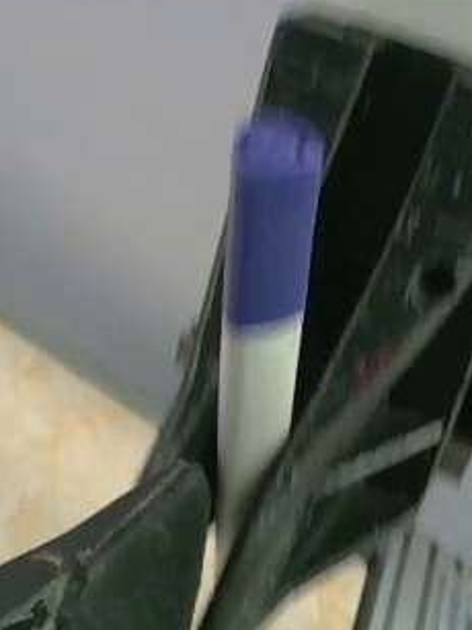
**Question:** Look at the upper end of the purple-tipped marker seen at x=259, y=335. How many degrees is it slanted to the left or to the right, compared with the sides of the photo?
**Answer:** To the right by 7°.

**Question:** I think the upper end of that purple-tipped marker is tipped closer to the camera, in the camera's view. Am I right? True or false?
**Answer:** True.

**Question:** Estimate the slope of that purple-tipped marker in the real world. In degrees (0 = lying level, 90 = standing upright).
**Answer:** 65°.

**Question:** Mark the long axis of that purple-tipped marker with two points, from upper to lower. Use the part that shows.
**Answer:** x=287, y=112 and x=231, y=557

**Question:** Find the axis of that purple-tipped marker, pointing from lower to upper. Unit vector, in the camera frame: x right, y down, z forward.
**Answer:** [0.09, -0.79, -0.60]

